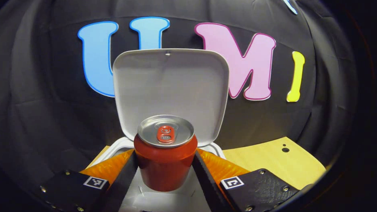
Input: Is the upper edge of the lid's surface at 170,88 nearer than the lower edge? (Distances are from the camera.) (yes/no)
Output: yes
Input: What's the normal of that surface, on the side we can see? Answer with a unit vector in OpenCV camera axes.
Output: (0.10, 0.39, -0.91)
